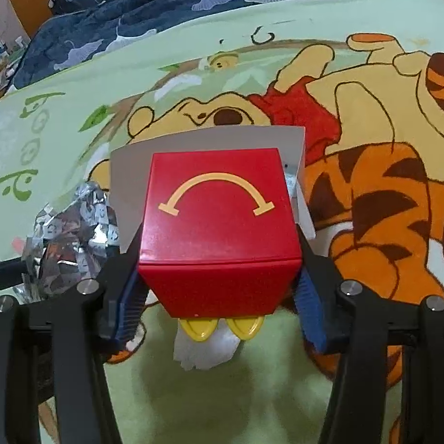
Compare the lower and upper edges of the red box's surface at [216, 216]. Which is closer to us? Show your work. Normal (right, down, forward): [-0.01, -0.37, -0.93]
Result: lower
